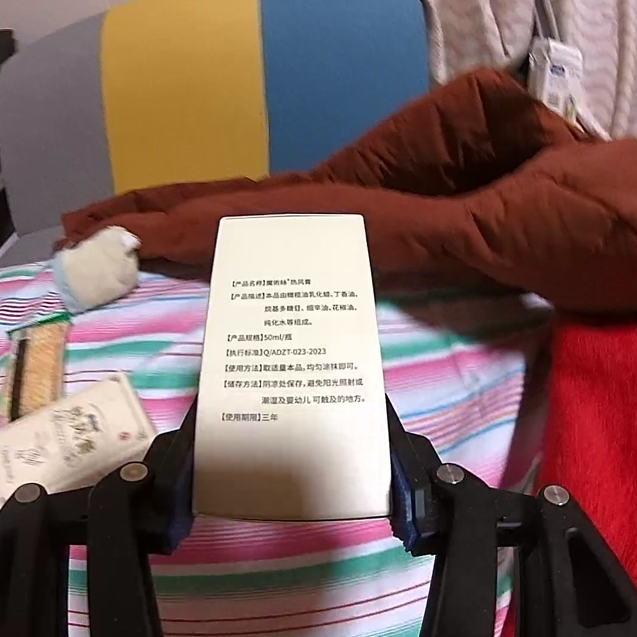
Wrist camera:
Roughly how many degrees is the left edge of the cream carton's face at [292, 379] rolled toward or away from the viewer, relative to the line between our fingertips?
away by 2 deg

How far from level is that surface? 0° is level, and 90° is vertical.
17 deg

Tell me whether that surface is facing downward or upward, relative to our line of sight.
up

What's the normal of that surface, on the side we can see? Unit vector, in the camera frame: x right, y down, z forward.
x=0.03, y=-0.47, z=-0.88

